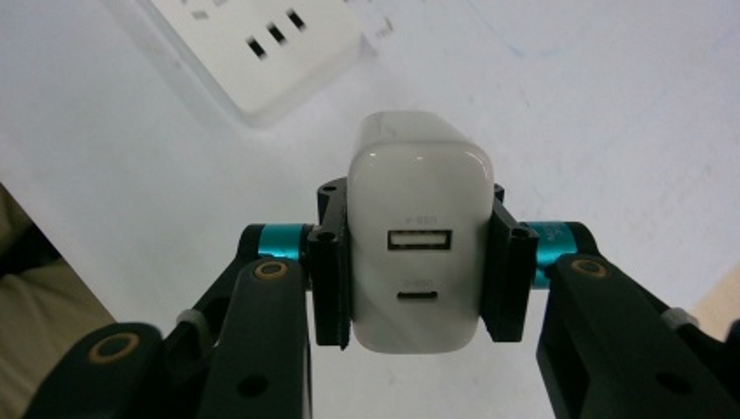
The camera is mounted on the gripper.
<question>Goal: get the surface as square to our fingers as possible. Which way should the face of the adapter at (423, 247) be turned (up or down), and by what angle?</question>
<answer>Turn it up by 1 degree</answer>
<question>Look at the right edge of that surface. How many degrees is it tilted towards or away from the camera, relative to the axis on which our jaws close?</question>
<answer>Towards the camera by 1 degree</answer>
